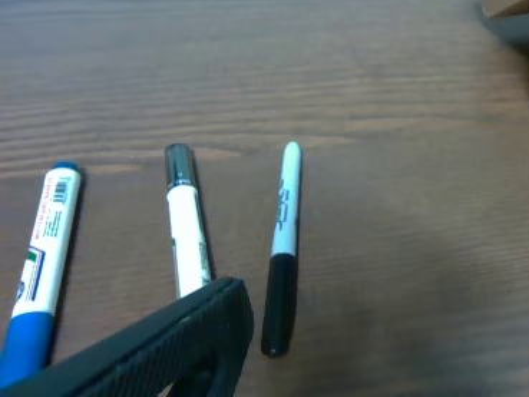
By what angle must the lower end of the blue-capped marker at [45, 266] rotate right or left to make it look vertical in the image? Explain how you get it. Ends: lower [22, 383]; upper [65, 162]
Result: turn it 11 deg right
